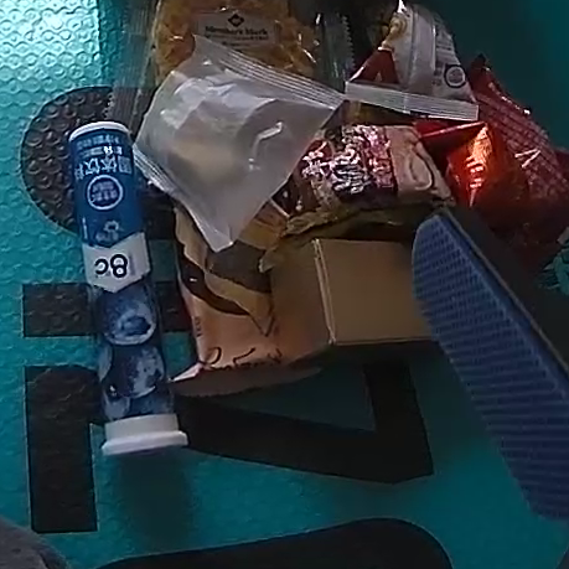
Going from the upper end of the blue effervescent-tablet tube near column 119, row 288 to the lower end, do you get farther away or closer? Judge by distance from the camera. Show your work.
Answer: Ends: lower column 145, row 452; upper column 94, row 122
Axis, upper to lower (right, down, forward): x=0.24, y=0.94, z=-0.25
Result: Closer
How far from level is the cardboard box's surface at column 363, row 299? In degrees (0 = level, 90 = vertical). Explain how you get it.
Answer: Normal (right, down, forward): x=0.53, y=-0.31, z=-0.79
Up: x=0.29, y=-0.31, z=-0.90
Result: 15 degrees
